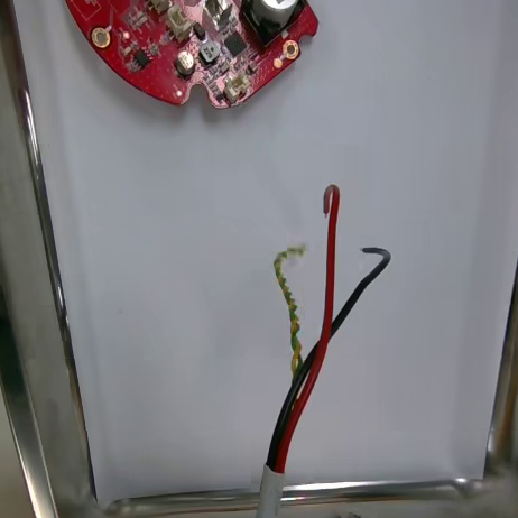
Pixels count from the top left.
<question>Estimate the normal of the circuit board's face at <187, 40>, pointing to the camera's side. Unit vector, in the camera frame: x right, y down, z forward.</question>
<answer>(0.18, 0.05, -0.98)</answer>
